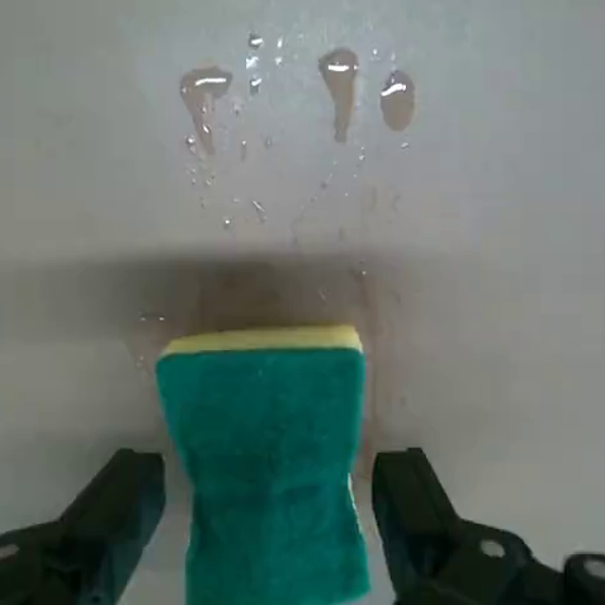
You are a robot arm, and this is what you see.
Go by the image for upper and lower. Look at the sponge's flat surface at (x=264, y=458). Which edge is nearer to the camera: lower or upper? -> Upper.
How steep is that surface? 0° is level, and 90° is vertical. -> 2 degrees.
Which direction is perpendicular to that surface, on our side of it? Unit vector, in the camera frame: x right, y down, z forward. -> [0.02, 0.22, -0.98]
